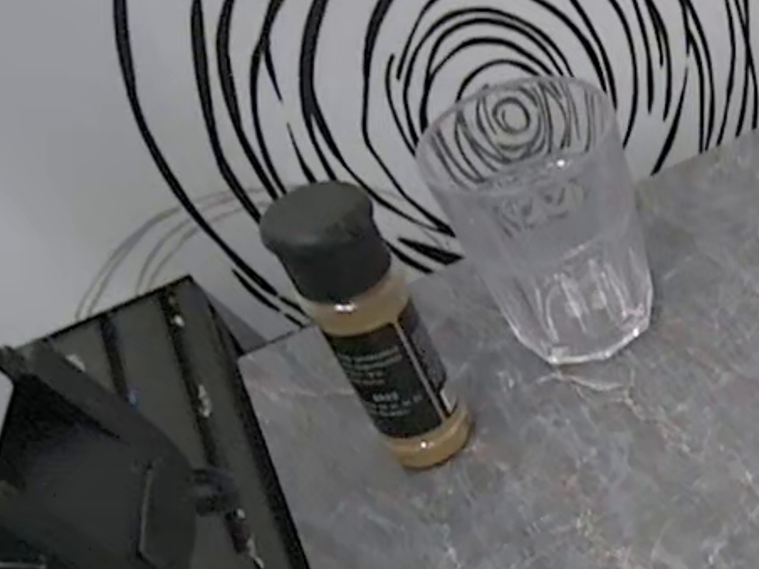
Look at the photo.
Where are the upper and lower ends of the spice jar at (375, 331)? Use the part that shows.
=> (298, 187) and (445, 463)
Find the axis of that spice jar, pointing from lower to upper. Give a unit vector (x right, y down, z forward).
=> x=-0.37, y=-0.80, z=-0.47
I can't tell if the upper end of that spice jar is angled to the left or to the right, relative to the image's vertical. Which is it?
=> Left.
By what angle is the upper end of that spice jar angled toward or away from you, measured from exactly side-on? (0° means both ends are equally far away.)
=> 30 deg toward.
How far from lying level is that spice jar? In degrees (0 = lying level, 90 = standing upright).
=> 87 deg.
